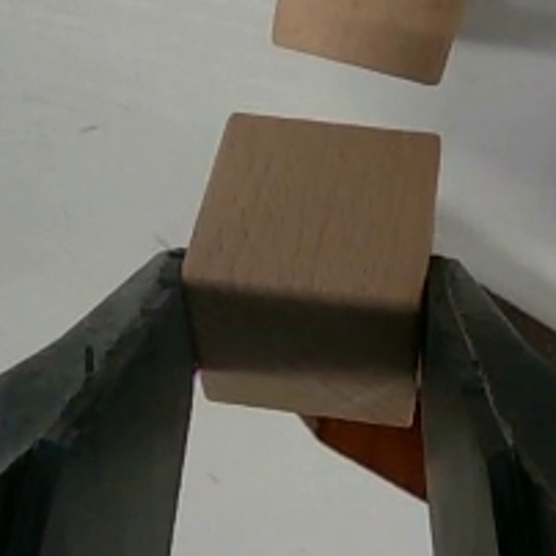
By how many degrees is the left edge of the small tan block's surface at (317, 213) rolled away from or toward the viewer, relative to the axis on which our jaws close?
1 deg toward the viewer.
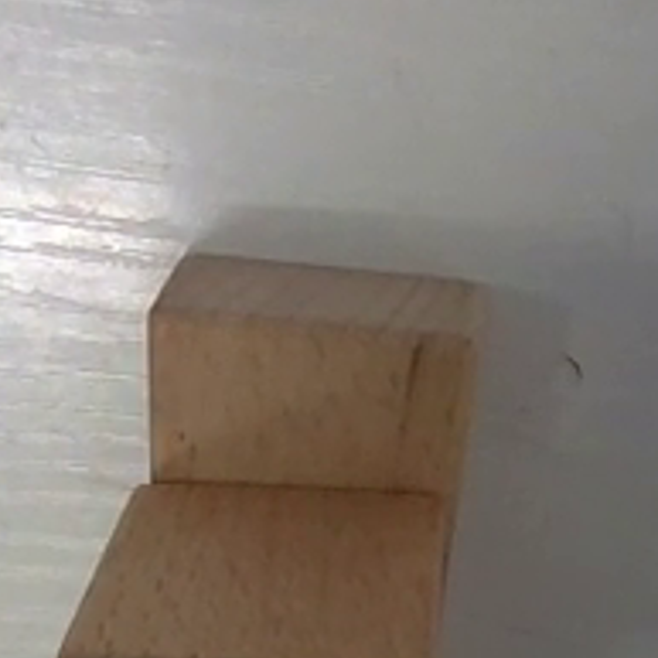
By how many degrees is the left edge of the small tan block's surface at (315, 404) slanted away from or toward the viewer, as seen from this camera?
8 deg away from the viewer.
